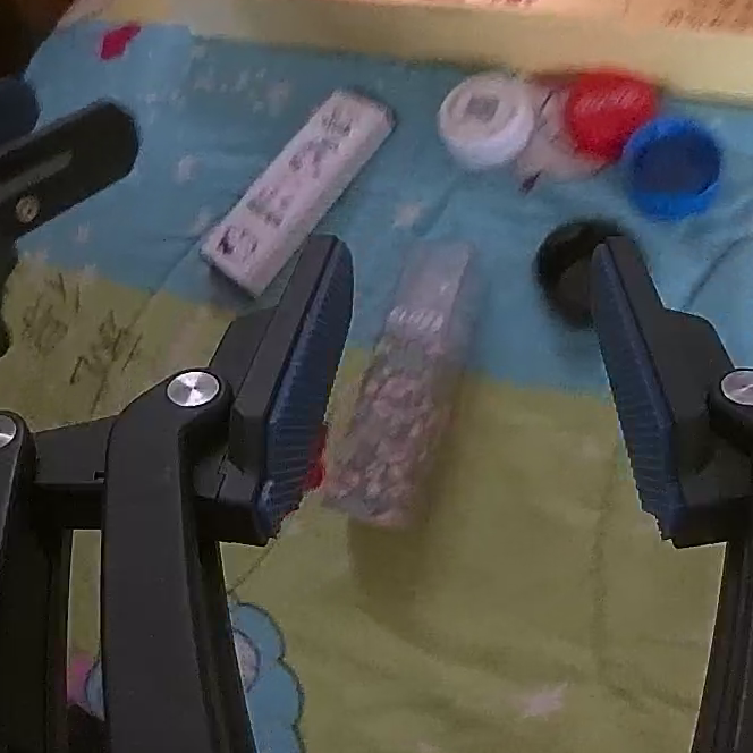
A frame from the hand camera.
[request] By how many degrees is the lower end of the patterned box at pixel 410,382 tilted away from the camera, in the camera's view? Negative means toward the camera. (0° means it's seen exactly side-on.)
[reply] -14
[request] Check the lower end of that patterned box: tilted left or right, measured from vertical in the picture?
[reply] Left.
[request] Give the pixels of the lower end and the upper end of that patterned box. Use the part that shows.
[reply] 364,522 and 455,241
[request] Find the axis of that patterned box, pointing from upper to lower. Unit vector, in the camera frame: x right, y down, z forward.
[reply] [-0.32, 0.92, -0.22]
